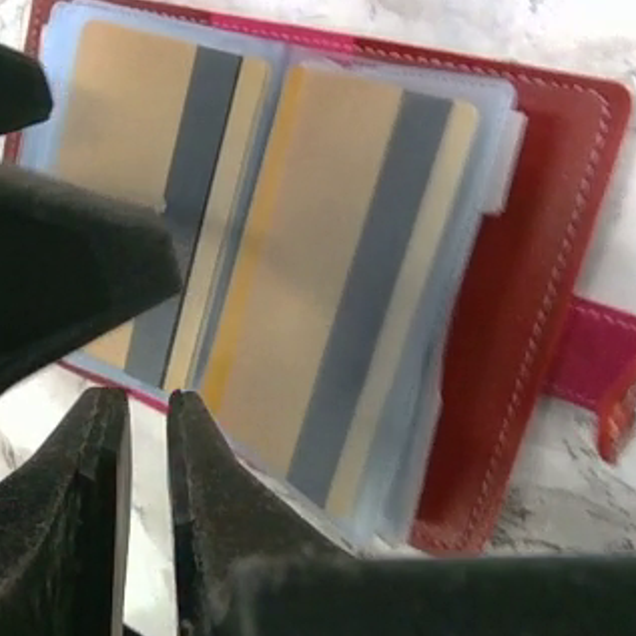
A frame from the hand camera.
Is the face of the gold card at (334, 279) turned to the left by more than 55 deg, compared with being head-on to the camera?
No

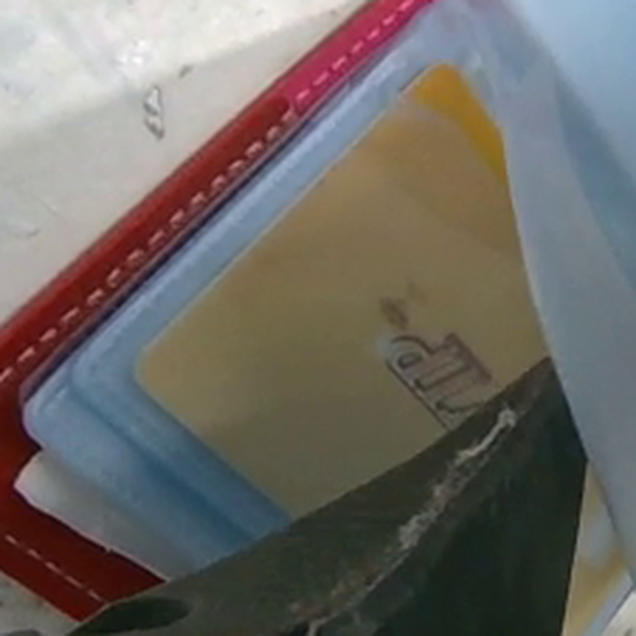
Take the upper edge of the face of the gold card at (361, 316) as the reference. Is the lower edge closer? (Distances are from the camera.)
No

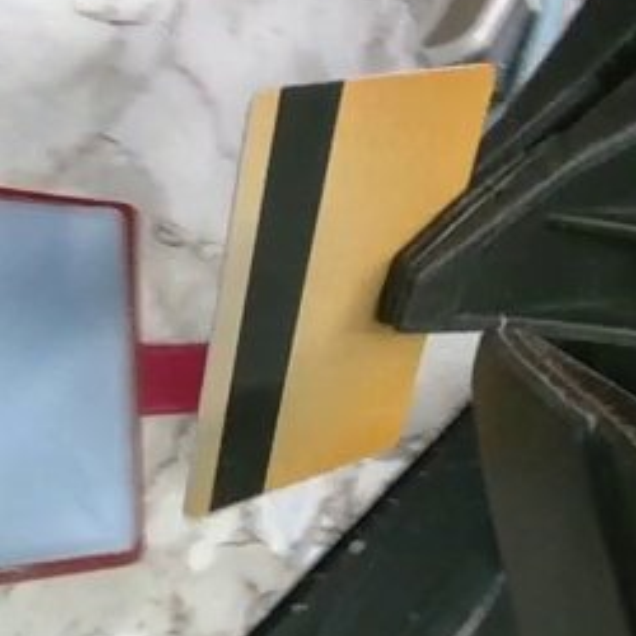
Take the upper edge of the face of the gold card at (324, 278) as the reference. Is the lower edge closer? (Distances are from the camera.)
No

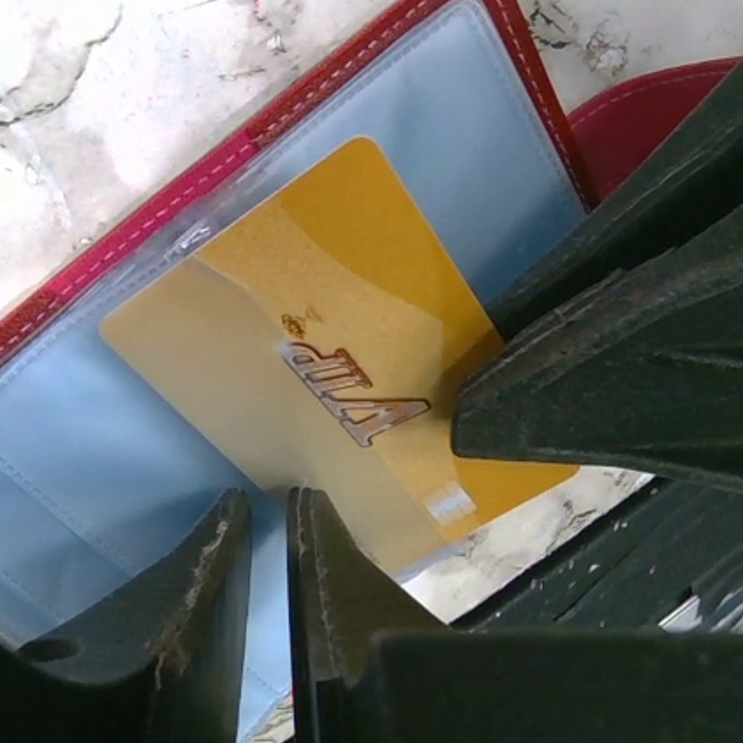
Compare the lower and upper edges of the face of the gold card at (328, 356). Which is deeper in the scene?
Lower

